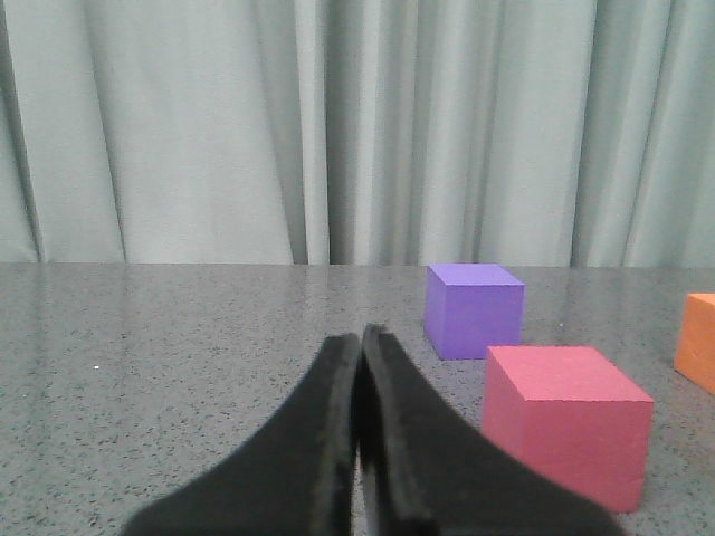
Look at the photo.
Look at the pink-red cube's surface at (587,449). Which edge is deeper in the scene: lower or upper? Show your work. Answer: Normal (right, down, forward): [0.04, 0.27, -0.96]
Result: The lower edge.
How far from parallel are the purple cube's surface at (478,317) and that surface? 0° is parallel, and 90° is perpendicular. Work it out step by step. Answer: Normal (right, down, forward): [0.09, 0.28, -0.96]
Other normal: [0.04, 0.27, -0.96]
Result: 3 degrees.
